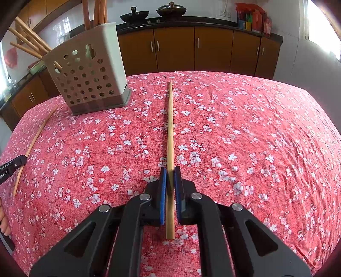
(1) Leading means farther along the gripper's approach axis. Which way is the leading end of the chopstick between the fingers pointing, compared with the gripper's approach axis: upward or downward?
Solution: Upward.
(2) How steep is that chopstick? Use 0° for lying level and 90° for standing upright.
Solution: 0°.
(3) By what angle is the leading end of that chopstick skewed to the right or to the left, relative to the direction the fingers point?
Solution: 0°.
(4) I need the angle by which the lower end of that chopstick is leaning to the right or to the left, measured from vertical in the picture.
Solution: 0°.
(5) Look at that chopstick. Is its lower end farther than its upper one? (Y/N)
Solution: N
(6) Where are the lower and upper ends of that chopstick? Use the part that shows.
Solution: (170, 239) and (170, 80)
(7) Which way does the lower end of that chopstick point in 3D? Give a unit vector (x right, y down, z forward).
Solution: [0.00, 0.77, -0.64]
